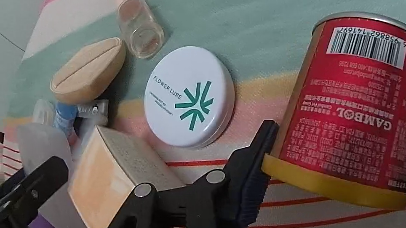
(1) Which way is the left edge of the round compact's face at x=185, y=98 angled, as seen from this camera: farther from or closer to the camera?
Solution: Farther
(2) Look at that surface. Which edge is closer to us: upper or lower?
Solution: Lower
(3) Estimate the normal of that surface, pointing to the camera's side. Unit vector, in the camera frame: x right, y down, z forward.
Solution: [-0.49, -0.18, -0.85]
